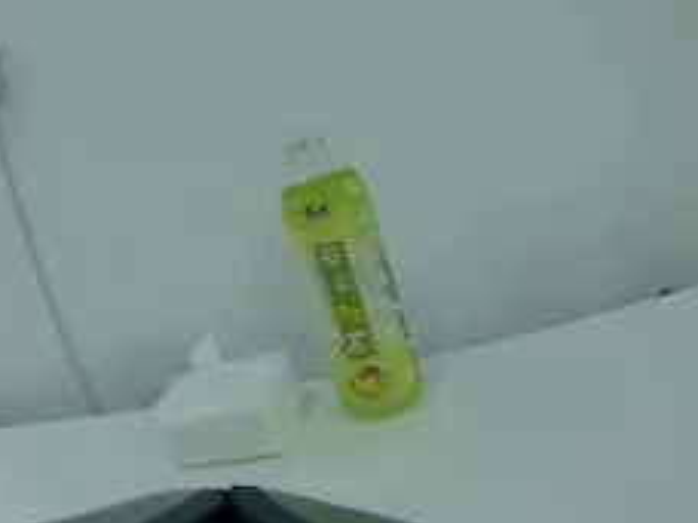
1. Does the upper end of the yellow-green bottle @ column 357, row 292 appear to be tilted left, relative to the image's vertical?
yep
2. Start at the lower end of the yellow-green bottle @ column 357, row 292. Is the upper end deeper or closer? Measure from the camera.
closer
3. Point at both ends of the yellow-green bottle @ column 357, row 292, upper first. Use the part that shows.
column 320, row 171 and column 390, row 417
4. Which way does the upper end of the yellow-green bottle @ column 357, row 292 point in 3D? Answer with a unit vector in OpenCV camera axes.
[-0.28, -0.95, -0.16]
